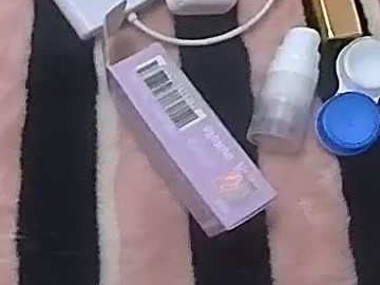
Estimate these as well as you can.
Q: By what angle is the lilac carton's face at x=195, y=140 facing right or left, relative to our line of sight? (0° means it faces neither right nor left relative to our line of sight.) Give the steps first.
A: Normal (right, down, forward): [0.15, -0.25, -0.96]
Result: right by 9°
